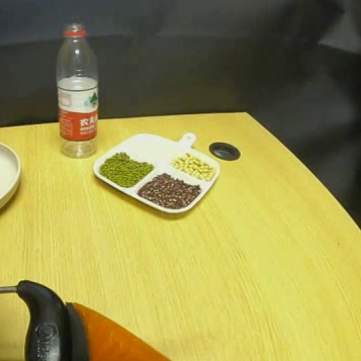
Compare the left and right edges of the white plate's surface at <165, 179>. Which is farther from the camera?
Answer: right
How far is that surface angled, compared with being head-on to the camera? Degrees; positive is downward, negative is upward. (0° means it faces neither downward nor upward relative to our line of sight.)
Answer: -51
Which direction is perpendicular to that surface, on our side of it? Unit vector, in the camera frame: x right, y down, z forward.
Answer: (0.16, -0.77, -0.62)
